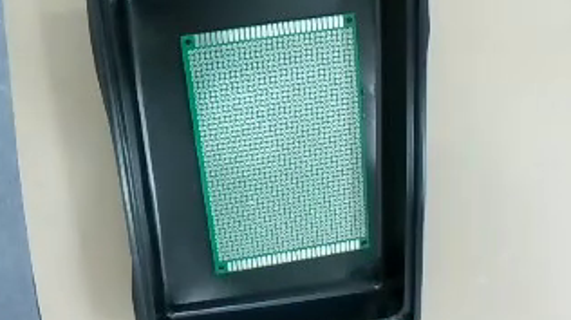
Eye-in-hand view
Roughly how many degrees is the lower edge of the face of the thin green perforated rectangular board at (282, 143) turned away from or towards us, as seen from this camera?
18 deg away from us.
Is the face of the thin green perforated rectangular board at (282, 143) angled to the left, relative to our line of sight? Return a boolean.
False
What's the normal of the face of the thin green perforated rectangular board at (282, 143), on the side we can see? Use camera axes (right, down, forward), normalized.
x=0.19, y=0.33, z=-0.93
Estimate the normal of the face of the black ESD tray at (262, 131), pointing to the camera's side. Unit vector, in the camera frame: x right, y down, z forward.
x=0.19, y=0.33, z=-0.93
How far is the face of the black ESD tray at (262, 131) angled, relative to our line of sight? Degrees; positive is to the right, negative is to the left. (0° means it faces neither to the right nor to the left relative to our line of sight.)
9
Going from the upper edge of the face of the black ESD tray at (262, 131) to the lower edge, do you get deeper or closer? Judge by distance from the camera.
Deeper.
